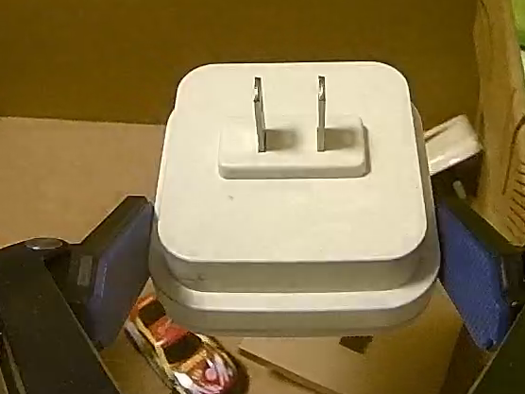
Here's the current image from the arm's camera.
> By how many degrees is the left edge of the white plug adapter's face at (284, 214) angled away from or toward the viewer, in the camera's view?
3° away
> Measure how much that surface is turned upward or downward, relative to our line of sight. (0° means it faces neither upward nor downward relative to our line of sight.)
35° up
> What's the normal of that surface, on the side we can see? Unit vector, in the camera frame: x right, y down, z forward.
(-0.07, -0.60, -0.80)
